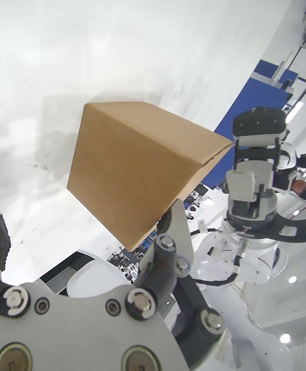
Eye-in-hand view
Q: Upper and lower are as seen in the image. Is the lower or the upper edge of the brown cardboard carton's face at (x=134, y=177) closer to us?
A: The upper edge
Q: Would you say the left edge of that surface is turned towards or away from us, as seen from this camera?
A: Away from us
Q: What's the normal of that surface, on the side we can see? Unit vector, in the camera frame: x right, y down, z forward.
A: [-0.40, 0.34, -0.85]
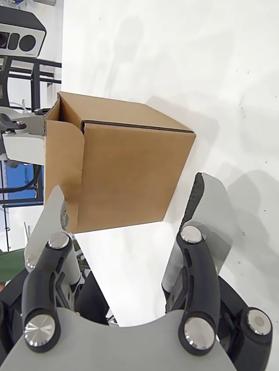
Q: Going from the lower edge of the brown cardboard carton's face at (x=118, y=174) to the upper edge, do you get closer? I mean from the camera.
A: Yes
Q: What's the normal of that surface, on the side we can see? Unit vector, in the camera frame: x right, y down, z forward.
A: [0.40, 0.58, -0.71]
